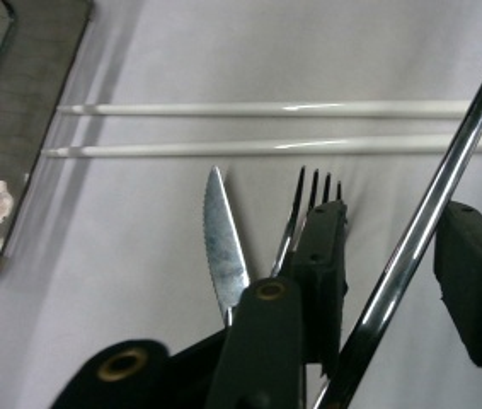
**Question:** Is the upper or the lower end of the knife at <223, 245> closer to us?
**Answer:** The lower end

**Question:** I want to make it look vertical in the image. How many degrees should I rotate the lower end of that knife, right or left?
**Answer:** Turn it left by 9 degrees

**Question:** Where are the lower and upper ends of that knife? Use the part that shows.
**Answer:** <235, 324> and <211, 168>

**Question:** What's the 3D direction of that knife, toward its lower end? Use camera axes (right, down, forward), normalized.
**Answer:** [0.15, 0.94, -0.32]

